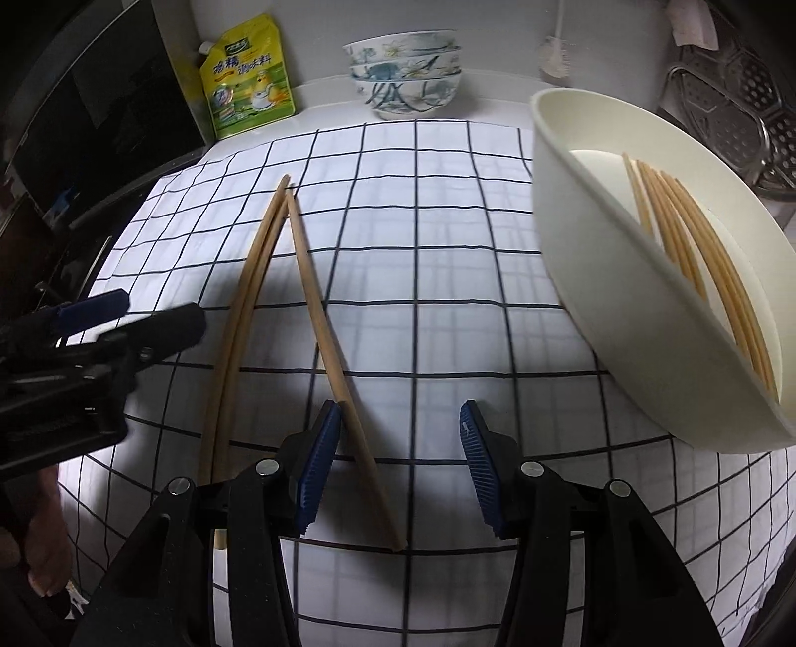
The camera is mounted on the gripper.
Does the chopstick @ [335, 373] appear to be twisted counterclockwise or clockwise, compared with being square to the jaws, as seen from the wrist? CCW
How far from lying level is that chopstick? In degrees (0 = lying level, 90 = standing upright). 0°
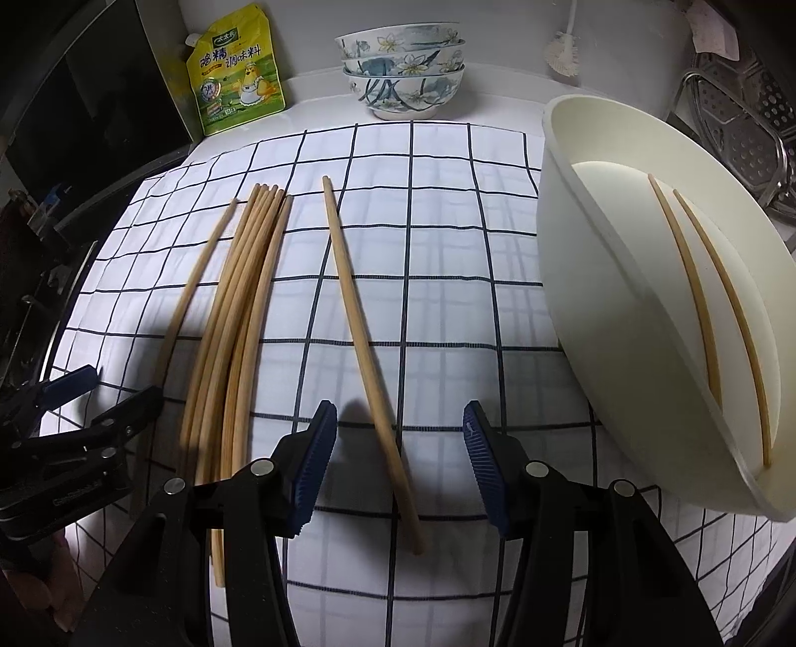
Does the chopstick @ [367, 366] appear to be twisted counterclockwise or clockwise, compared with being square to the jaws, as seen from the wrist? CCW
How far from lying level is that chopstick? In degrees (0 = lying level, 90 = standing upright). 1°
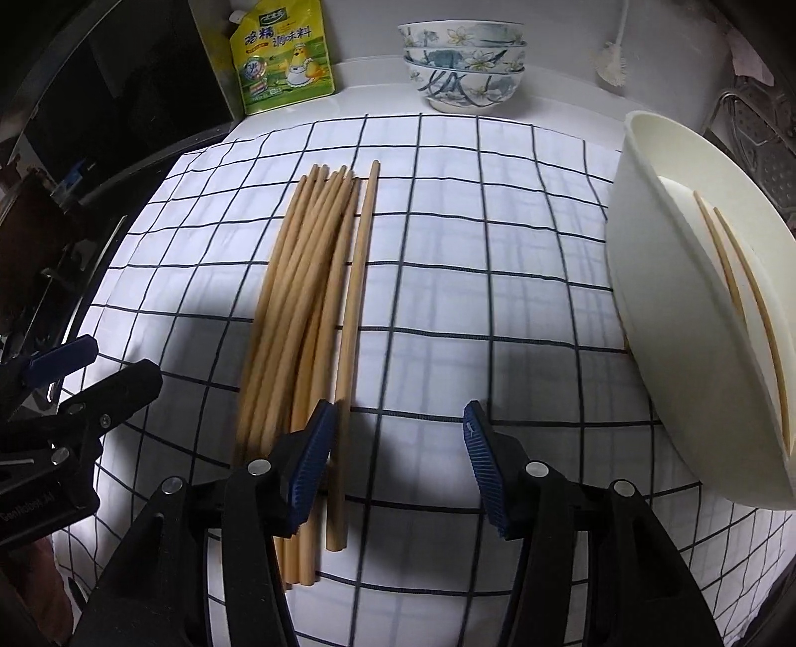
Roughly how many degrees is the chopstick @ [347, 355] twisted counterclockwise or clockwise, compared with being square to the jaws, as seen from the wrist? 3° CW
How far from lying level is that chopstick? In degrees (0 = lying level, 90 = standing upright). 0°
